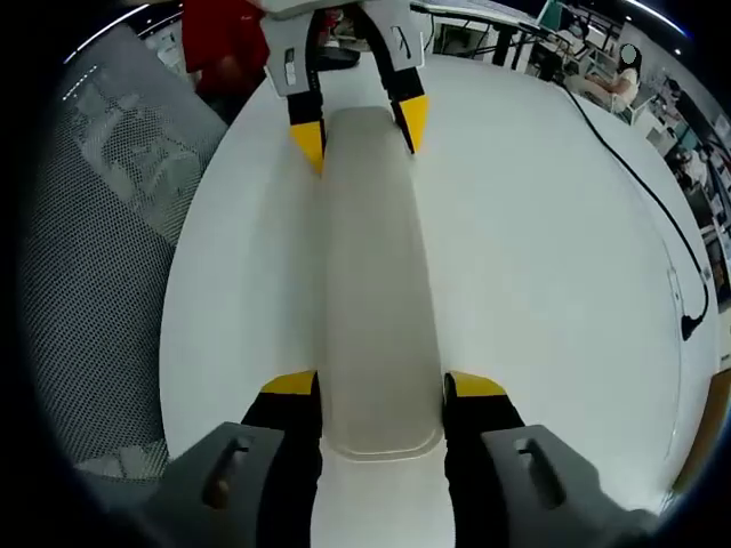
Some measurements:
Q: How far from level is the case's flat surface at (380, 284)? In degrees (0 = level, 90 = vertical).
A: 3°
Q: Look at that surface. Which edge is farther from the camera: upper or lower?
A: Upper
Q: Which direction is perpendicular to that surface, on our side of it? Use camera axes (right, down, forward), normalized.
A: x=-0.03, y=-0.33, z=-0.94
